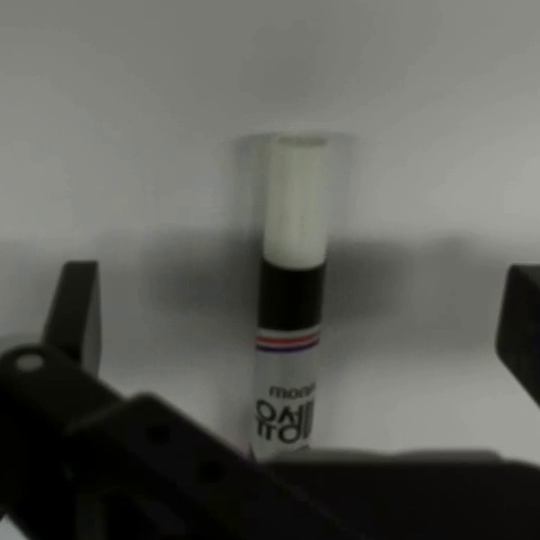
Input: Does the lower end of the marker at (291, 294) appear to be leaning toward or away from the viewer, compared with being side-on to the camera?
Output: Away.
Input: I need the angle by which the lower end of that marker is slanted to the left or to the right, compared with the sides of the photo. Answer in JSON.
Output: {"direction": "left", "degrees": 4}
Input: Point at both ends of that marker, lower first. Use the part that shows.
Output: (278, 462) and (303, 134)
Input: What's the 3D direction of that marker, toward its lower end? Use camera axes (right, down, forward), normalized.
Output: (-0.07, 0.93, 0.37)
